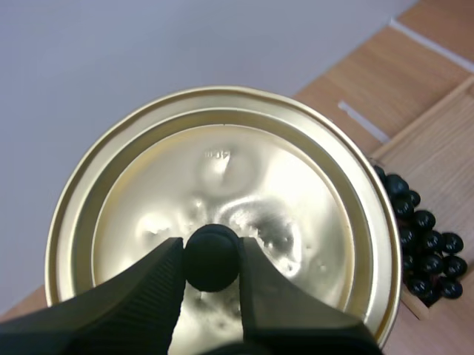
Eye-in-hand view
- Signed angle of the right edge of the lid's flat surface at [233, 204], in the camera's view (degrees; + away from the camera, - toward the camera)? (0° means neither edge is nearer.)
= -8
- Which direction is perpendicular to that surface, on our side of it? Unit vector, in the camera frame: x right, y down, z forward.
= [-0.12, -0.13, -0.98]
